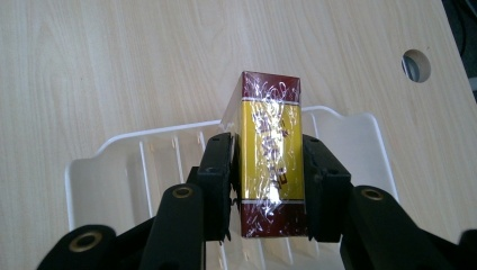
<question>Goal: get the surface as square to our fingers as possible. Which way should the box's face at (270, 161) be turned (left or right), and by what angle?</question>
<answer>Turn it 11° left</answer>
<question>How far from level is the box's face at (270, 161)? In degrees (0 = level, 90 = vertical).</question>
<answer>3°</answer>
